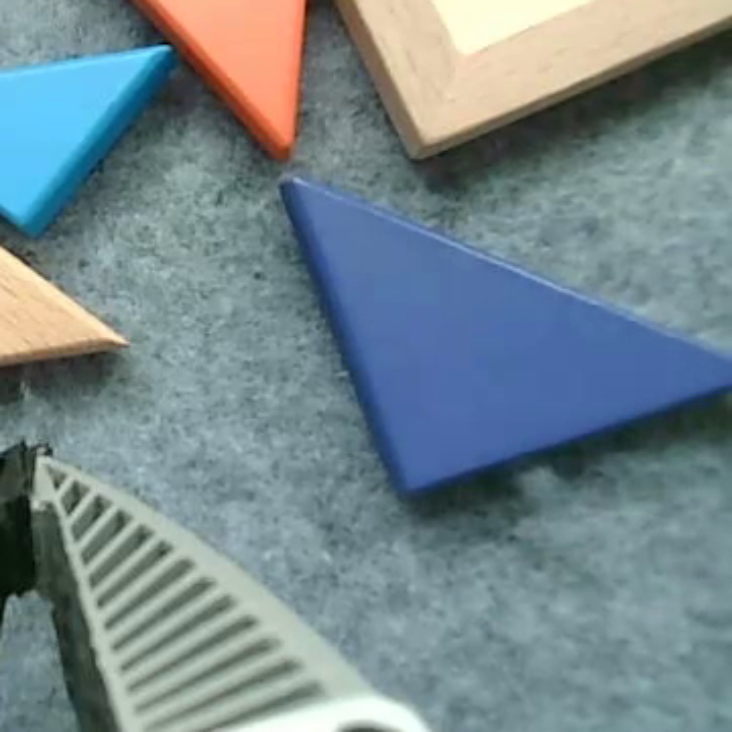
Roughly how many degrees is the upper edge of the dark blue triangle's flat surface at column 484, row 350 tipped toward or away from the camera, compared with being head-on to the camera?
5 degrees away
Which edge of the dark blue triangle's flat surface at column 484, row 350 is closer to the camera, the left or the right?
left
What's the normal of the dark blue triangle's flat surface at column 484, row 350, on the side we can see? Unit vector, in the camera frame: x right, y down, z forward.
[0.15, -0.06, -0.99]
